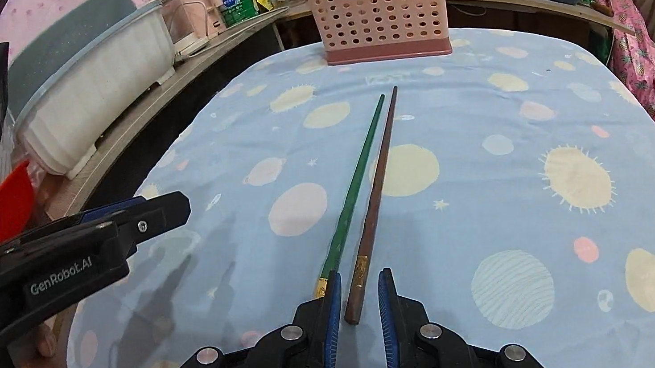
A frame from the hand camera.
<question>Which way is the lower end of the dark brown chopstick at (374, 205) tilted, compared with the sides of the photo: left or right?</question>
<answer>left</answer>
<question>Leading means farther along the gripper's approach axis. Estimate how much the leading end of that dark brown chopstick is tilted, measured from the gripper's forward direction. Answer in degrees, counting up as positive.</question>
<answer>39</answer>
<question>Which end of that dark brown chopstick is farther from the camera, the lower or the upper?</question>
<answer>upper</answer>
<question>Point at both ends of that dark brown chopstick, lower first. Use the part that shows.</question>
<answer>(350, 324) and (395, 86)</answer>
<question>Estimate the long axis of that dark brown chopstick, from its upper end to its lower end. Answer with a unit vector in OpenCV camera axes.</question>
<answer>(-0.25, 0.73, -0.64)</answer>
